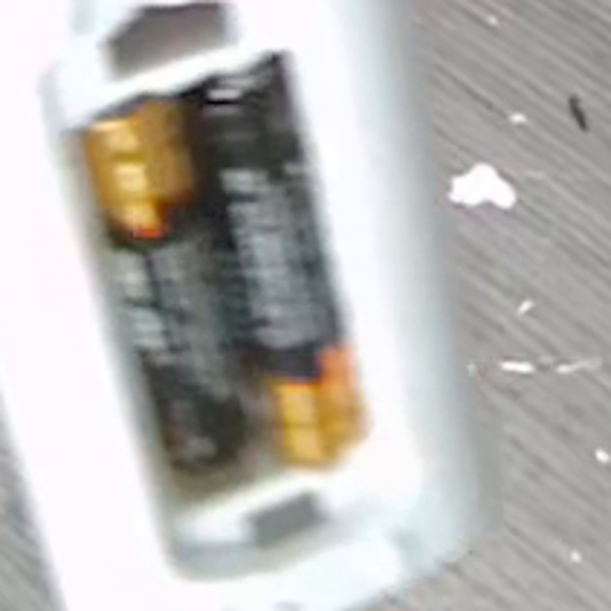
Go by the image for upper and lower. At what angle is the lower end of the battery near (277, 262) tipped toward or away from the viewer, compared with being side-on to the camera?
35° away.

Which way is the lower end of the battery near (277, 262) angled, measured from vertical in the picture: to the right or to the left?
Right.

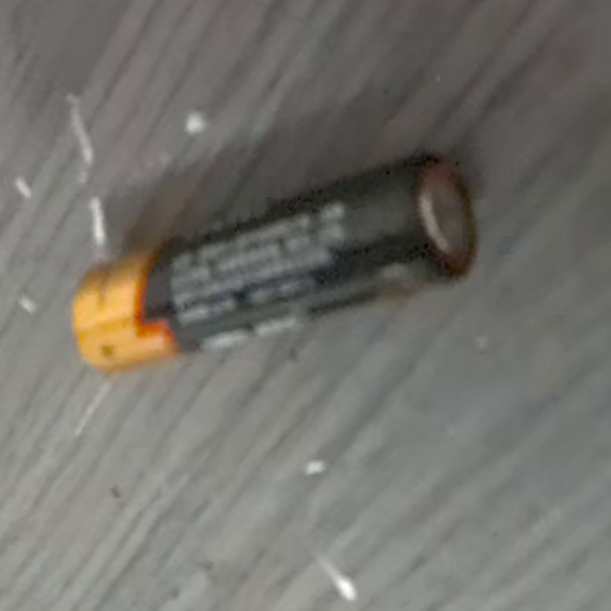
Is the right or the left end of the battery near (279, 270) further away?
Left.

